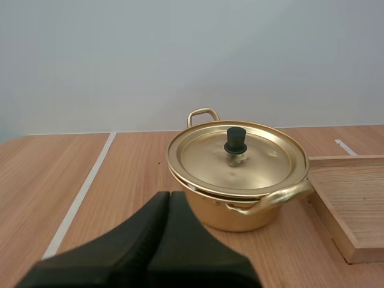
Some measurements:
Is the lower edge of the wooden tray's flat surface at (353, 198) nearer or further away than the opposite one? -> nearer
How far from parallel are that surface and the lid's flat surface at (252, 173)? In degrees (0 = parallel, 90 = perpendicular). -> 2°
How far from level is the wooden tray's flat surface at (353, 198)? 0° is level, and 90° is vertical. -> 0°
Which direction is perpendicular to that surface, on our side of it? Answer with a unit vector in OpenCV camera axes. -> [-0.02, -0.86, -0.51]
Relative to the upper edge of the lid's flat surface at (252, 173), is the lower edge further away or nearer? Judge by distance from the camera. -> nearer
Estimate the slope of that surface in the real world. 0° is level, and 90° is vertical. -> 2°
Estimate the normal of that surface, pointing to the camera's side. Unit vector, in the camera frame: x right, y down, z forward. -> [-0.01, -0.87, -0.49]
